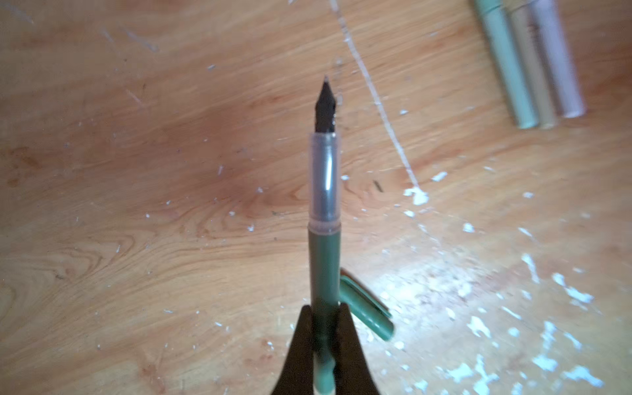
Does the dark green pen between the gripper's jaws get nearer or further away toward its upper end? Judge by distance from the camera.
nearer
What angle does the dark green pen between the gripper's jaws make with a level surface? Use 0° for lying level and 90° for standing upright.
13°
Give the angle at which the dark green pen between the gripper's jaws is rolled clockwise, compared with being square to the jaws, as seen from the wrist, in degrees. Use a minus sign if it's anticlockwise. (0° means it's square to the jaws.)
0
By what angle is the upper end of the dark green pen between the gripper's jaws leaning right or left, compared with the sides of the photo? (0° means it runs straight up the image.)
0°
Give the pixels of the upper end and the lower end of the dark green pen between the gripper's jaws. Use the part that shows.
(324, 77) and (324, 393)
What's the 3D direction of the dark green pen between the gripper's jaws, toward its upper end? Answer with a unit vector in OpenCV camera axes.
(-0.01, -0.95, -0.30)
